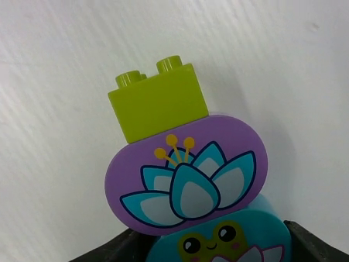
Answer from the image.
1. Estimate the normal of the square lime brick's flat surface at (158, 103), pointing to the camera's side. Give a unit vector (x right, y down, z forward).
x=-0.03, y=0.02, z=-1.00
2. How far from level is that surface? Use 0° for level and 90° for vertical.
5°.
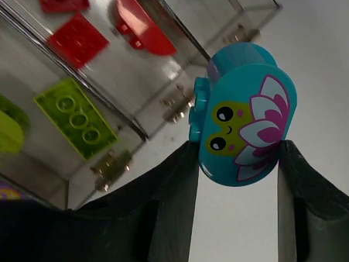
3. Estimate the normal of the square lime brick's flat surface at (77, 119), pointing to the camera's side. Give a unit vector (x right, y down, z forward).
x=0.30, y=0.26, z=-0.92
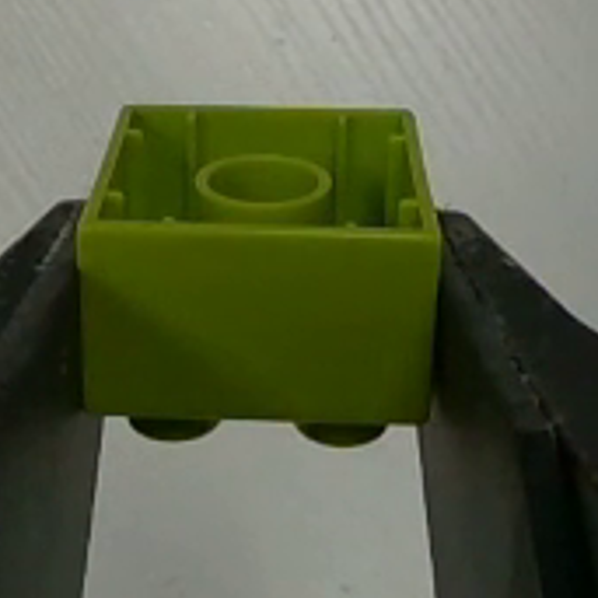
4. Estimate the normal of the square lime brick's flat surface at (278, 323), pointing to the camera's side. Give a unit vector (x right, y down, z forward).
x=-0.01, y=0.47, z=-0.88
